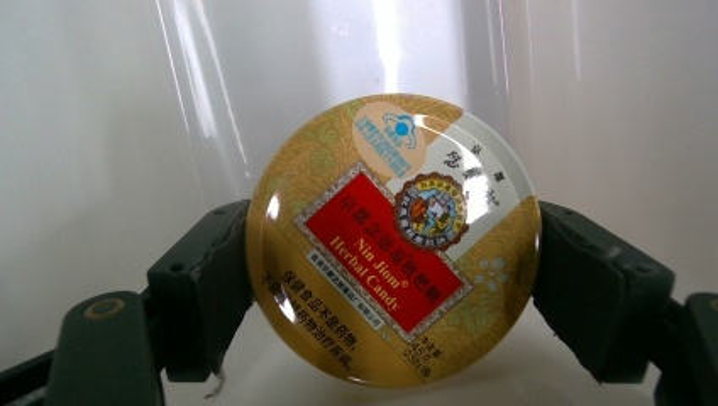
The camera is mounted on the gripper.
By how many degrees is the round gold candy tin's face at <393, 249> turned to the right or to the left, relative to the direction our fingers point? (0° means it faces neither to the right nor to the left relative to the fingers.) 1 deg right
